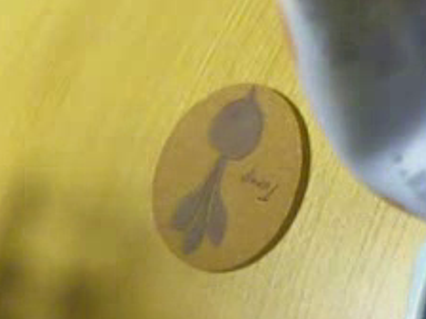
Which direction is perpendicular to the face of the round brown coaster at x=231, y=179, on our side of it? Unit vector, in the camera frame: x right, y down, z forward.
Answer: x=-0.63, y=-0.29, z=-0.72
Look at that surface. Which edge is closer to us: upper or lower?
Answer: the lower edge
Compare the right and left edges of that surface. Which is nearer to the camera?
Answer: the right edge
